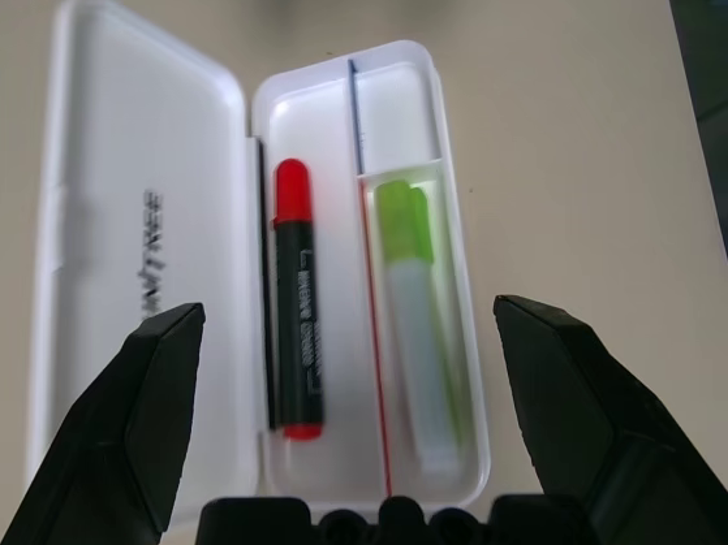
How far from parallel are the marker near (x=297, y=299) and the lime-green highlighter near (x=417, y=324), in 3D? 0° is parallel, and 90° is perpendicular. 10 degrees
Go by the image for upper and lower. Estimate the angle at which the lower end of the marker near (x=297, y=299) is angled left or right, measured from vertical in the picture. right by 2 degrees
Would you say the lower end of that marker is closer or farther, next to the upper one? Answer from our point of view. closer
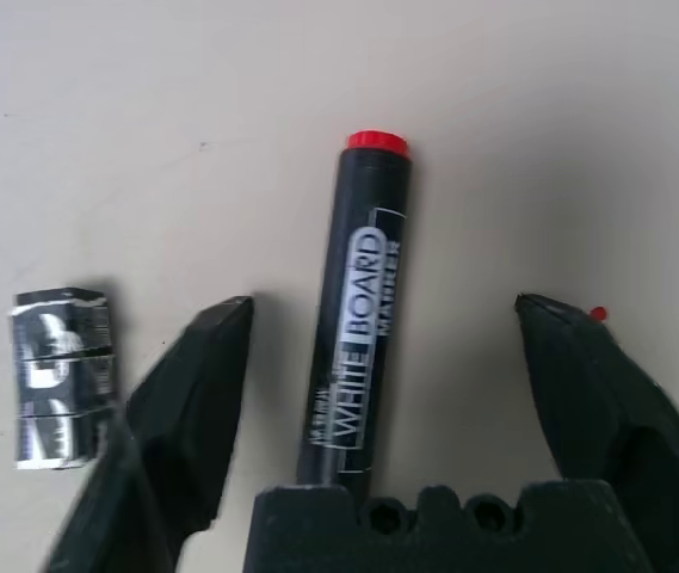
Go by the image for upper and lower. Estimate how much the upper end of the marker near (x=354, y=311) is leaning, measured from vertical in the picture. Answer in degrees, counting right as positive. 8
